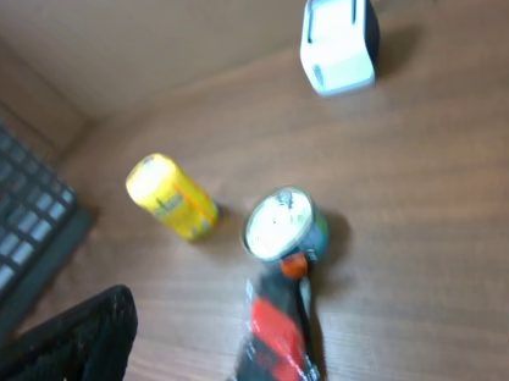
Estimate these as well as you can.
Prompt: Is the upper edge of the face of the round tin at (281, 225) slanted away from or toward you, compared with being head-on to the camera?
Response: away

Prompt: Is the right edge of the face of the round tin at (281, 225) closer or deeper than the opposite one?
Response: closer

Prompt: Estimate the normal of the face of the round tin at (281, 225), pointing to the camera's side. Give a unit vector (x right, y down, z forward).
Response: (-0.61, -0.54, -0.58)

